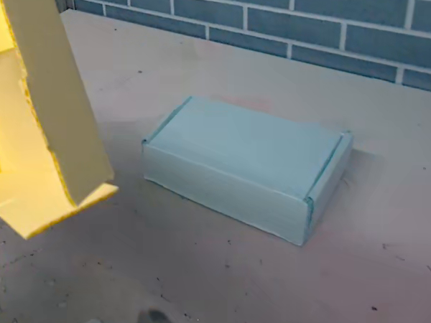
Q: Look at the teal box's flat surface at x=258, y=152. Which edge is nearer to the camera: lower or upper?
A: The lower edge.
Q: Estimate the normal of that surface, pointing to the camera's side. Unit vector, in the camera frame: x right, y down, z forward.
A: (0.02, -0.79, -0.62)
